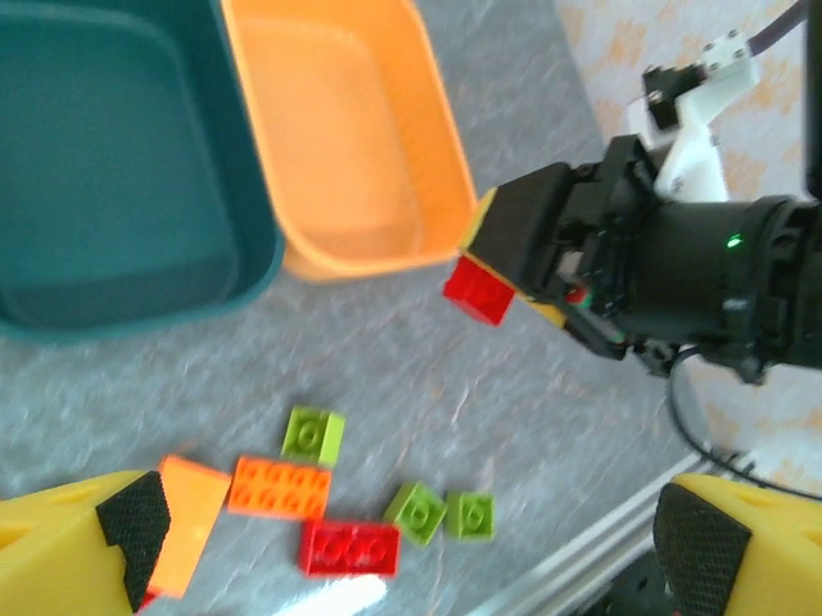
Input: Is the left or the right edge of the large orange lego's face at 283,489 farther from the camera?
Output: Right
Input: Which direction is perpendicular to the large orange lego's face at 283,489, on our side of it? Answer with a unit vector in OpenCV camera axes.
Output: [0.47, -0.23, -0.86]
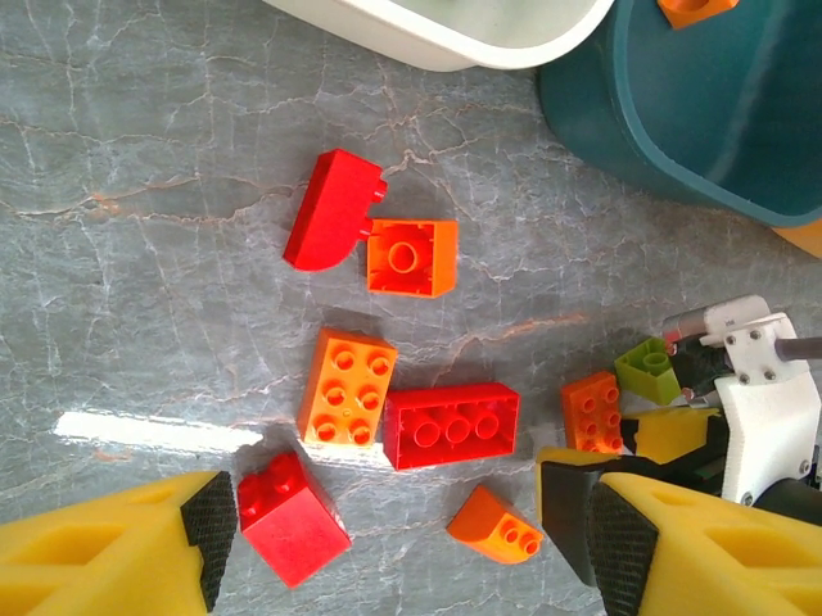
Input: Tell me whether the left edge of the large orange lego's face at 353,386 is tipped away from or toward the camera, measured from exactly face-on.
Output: Toward
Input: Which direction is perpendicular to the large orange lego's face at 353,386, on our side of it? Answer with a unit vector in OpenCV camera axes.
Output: [0.35, 0.17, -0.92]
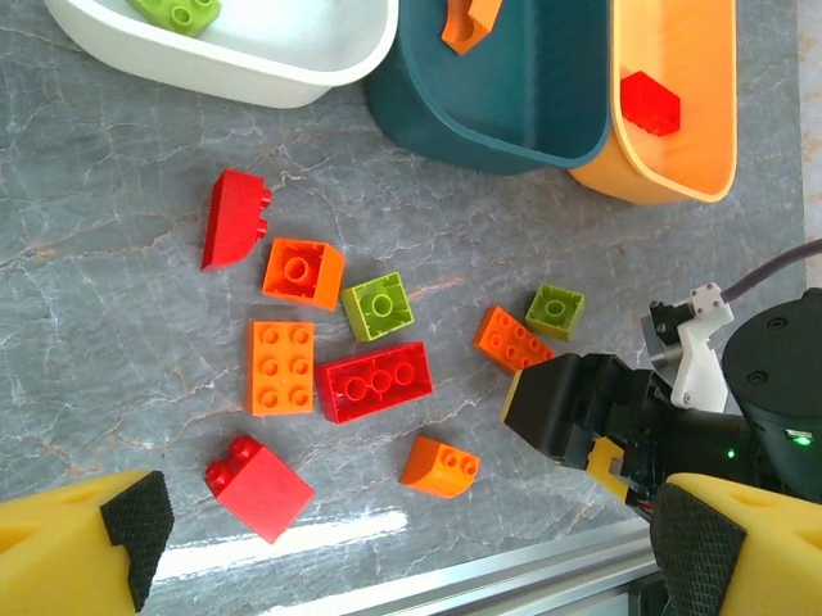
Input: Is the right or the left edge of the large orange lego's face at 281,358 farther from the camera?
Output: Right
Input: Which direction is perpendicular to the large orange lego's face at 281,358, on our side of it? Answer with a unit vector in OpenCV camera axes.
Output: [0.48, -0.07, -0.87]
